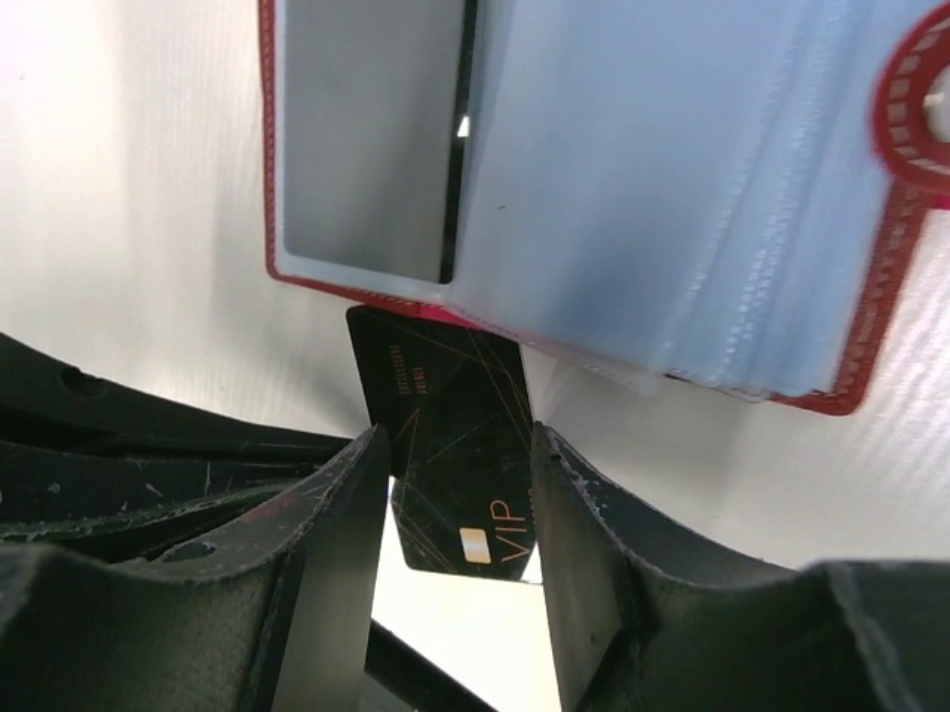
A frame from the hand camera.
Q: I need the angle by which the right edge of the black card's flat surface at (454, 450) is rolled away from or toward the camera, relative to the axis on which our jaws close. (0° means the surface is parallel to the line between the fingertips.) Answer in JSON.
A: {"direction": "toward", "degrees": 26}
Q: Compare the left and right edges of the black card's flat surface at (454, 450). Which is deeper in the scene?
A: Left
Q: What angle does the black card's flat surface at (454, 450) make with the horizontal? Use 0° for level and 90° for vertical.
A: 2 deg
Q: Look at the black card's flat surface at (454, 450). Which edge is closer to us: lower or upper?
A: Upper
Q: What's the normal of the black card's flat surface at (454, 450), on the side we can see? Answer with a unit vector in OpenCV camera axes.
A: [-0.44, 0.27, -0.86]
